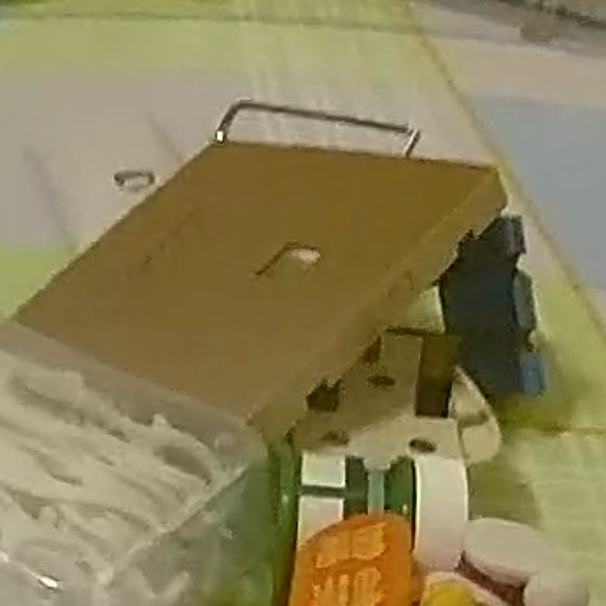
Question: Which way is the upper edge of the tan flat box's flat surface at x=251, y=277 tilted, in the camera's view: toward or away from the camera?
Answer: away

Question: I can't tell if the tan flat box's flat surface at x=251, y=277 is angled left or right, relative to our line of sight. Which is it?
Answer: left

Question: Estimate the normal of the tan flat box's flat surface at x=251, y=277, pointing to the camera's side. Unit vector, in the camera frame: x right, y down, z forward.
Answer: [-0.30, -0.79, -0.53]

